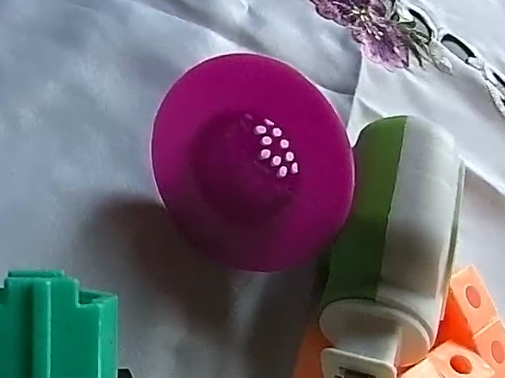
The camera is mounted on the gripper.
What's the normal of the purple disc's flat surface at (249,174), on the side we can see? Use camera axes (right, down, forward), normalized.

[-0.32, 0.23, -0.92]

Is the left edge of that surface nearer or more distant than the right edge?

More distant

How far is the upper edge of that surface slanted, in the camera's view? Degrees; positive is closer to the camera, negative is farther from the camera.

13

